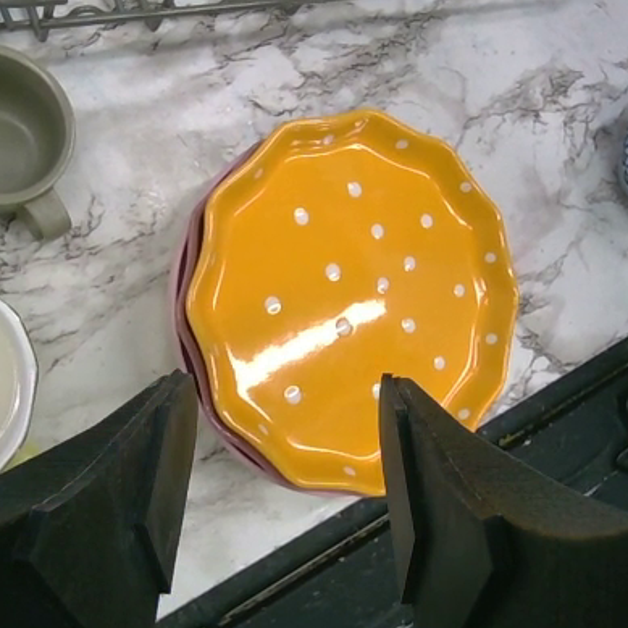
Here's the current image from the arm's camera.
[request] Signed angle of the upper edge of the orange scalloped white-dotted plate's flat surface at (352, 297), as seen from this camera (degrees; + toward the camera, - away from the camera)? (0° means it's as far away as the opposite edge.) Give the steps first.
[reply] Normal (right, down, forward): [0.47, -0.01, -0.88]
Result: -2
